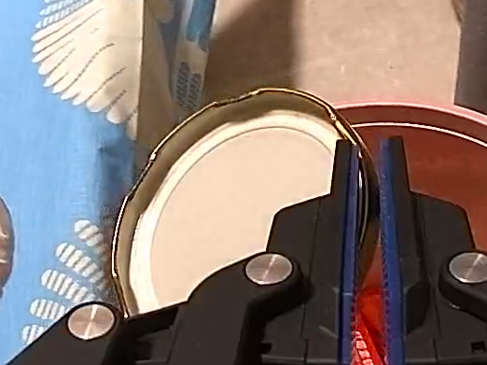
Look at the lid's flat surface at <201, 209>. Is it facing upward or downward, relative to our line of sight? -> up
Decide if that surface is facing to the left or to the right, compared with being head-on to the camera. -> left
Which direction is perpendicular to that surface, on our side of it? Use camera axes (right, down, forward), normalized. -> [-0.45, -0.43, -0.78]
